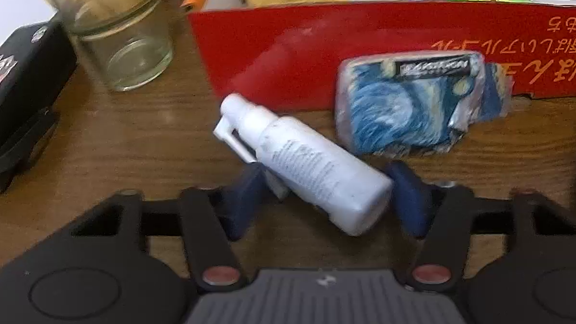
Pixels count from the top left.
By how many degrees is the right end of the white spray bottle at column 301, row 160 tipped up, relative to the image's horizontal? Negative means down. -33
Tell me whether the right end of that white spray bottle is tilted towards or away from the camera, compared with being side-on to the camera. towards
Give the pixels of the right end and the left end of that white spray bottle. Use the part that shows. column 384, row 212 and column 220, row 104
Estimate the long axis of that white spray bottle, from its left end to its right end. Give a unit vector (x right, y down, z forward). [0.68, 0.47, -0.57]
